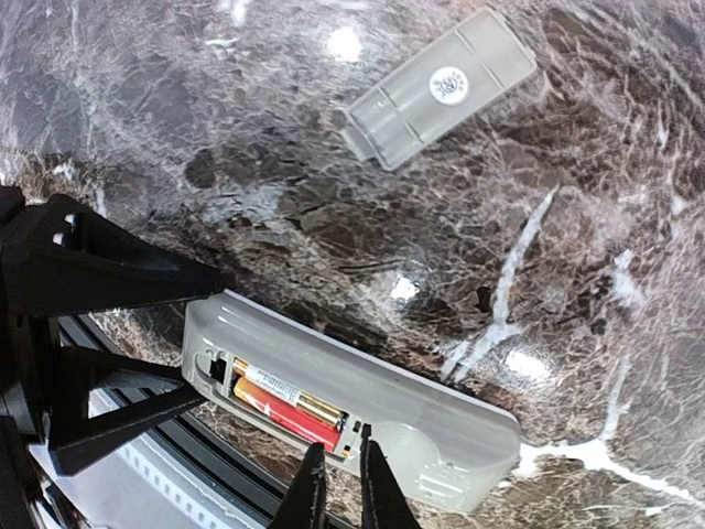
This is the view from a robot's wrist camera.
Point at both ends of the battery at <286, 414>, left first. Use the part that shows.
<235, 384> and <338, 443>
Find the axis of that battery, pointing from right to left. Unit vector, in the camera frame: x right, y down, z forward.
(-0.89, -0.42, 0.19)
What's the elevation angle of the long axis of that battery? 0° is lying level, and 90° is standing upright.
1 deg.
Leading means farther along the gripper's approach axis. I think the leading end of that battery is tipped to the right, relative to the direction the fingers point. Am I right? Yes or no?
No.
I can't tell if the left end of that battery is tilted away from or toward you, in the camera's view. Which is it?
Away.
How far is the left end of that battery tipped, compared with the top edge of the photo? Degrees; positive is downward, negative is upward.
-30
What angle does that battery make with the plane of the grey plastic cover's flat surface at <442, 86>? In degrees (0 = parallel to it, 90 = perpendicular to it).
1 deg.
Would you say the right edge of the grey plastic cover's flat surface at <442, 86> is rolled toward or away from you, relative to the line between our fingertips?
Toward.
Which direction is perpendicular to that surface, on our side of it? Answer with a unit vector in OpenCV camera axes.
(-0.32, 0.22, -0.92)
